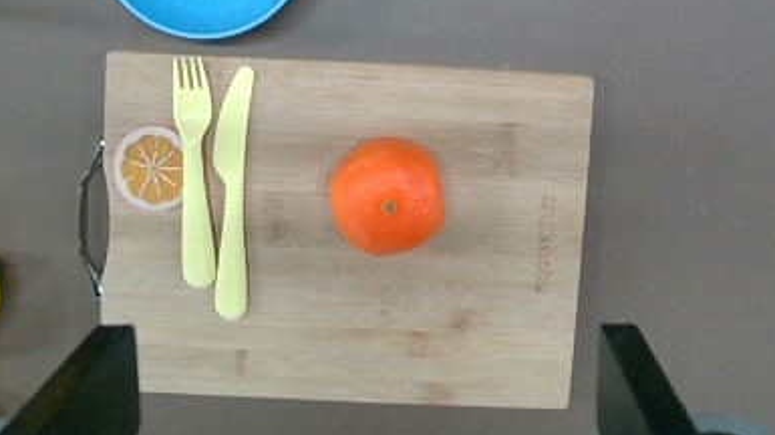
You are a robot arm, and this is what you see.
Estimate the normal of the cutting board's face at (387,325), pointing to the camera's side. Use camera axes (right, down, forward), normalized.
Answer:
[-0.01, 0.29, -0.96]
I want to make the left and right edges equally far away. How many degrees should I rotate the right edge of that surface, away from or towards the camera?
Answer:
0 degrees
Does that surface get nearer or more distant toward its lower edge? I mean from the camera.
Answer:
More distant
